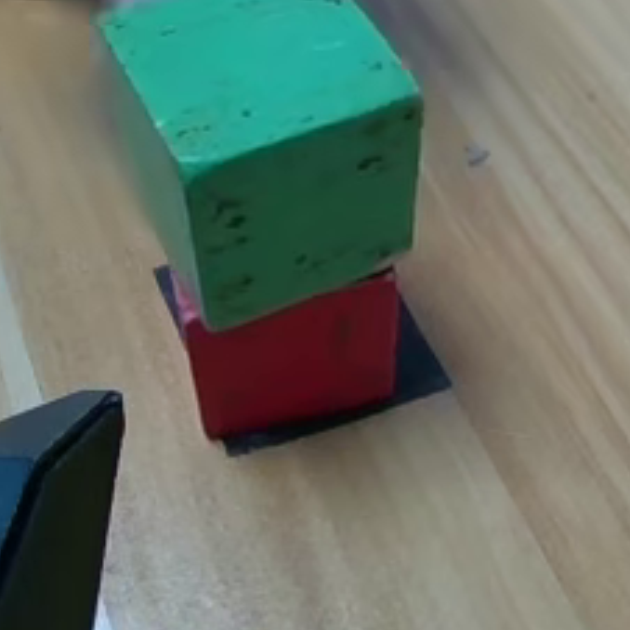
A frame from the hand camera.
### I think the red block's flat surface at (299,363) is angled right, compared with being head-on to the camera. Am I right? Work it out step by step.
Normal (right, down, forward): x=0.26, y=0.74, z=-0.63
Result: Yes.

